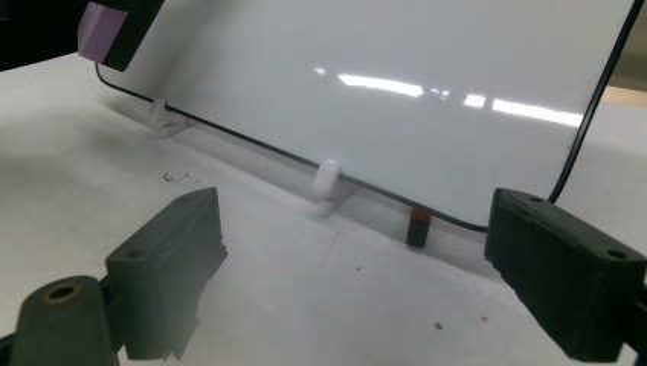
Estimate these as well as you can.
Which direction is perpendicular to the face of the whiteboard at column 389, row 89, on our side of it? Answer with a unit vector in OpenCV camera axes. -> (-0.44, -0.09, -0.89)
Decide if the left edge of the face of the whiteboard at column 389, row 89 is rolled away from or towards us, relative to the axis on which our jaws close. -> Away
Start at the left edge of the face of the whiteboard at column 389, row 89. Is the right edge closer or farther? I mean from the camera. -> Closer
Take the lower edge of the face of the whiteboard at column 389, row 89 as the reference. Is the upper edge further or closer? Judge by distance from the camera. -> Further
